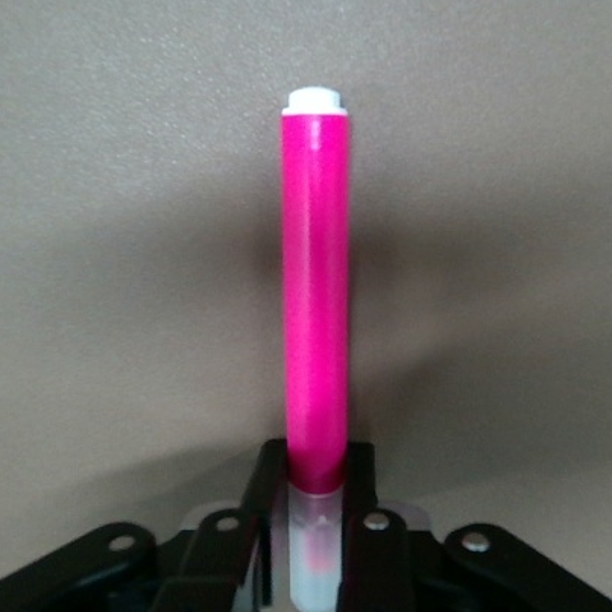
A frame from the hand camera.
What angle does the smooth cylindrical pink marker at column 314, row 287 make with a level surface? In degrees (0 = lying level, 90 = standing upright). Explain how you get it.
Ends: upper column 311, row 87; lower column 319, row 493
Axis, lower to upper (right, down, forward): x=-0.03, y=-0.95, z=-0.32
Up: x=0.00, y=0.26, z=-0.97
Result: 4 degrees
